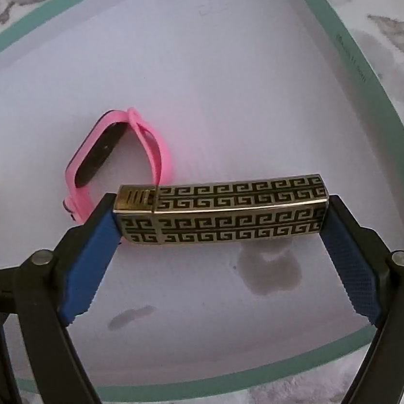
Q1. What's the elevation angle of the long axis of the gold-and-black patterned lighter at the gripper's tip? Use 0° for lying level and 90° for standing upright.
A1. 8 degrees

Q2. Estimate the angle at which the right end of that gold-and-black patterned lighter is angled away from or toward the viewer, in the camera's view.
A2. 0 degrees

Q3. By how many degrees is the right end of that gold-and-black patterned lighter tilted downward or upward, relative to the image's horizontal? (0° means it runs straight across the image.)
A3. upward by 4 degrees

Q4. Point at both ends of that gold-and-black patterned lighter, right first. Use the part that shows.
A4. <329, 202> and <114, 217>

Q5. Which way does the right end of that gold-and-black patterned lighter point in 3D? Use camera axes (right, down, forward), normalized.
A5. x=1.00, y=-0.06, z=-0.06

